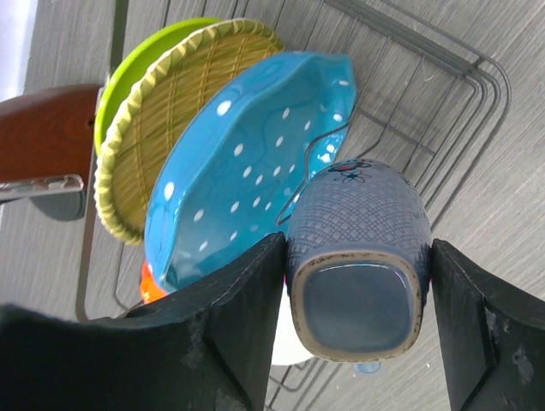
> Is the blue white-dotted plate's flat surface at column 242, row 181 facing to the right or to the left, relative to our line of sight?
right
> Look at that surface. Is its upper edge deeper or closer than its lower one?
closer
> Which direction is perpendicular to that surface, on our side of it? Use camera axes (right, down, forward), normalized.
x=0.79, y=0.54, z=-0.30
